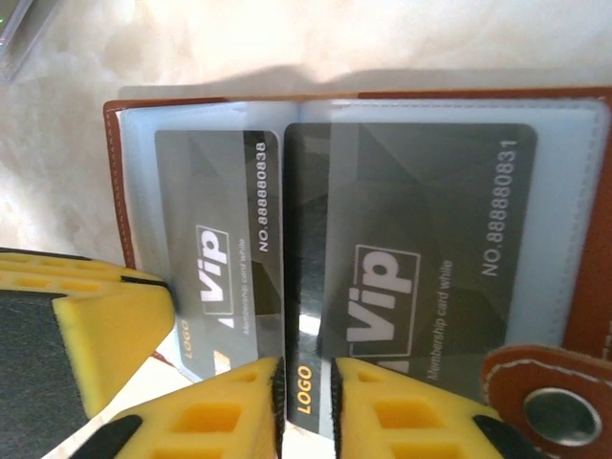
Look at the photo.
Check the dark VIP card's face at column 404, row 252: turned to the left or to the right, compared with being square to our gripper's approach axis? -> left
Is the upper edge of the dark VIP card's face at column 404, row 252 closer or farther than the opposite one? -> closer
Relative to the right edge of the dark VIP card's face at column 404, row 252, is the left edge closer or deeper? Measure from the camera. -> deeper
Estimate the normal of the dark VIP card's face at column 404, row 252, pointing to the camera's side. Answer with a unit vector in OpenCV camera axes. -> (-0.47, 0.19, -0.86)
